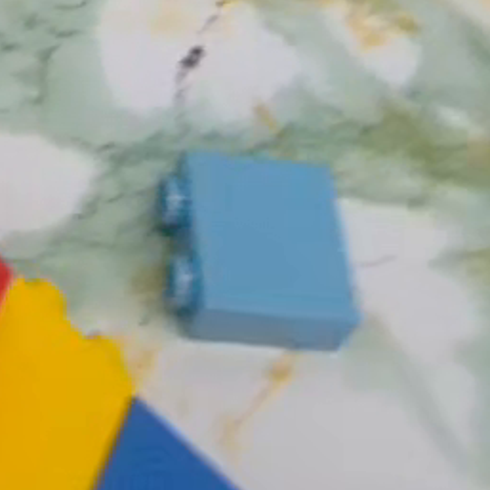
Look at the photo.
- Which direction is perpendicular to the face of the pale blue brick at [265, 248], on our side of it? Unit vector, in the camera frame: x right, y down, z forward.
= [0.34, -0.37, -0.86]
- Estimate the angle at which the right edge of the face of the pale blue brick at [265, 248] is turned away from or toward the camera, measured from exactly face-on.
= away by 22 degrees
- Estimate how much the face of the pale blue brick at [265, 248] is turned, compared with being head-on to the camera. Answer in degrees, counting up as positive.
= 24
